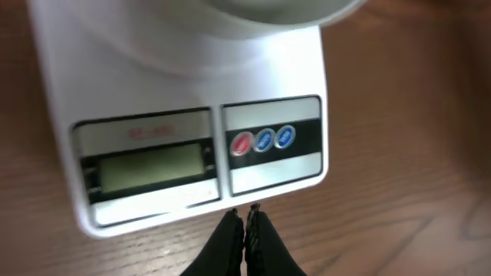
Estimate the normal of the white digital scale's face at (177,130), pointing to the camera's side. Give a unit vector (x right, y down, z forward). x=0.36, y=0.13, z=-0.92
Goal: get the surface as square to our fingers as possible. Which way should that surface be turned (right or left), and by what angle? Turn it 23° left.
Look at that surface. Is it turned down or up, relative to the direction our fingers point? Up.
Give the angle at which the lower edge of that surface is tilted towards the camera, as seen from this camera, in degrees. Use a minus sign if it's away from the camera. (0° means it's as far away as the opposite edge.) -6
